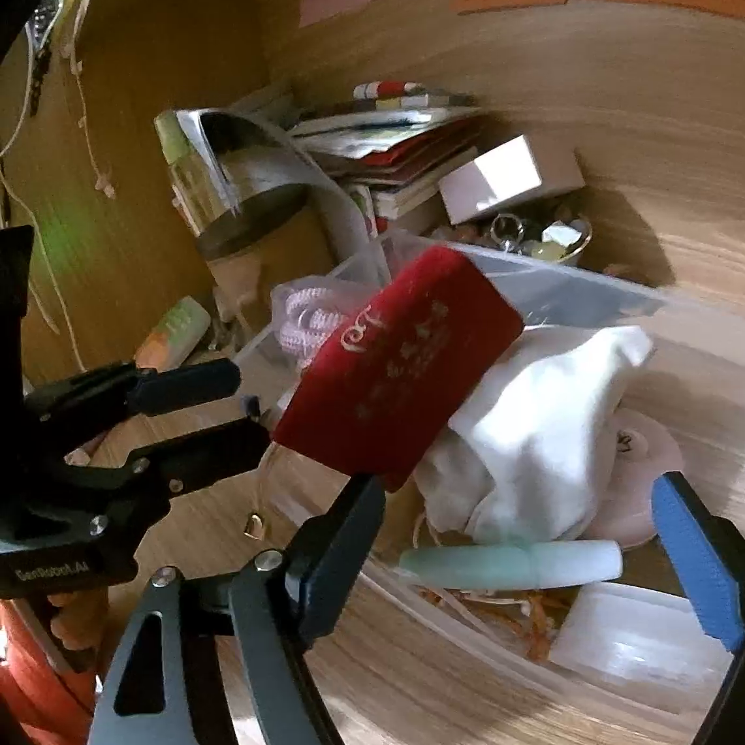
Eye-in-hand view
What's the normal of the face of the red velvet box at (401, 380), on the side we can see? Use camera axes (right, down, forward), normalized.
(0.29, 0.32, -0.90)
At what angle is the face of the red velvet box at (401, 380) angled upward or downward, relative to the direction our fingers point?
down by 9 degrees
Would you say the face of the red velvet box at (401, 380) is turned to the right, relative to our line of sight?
yes
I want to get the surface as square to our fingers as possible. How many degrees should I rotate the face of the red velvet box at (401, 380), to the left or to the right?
turn it left by 36 degrees
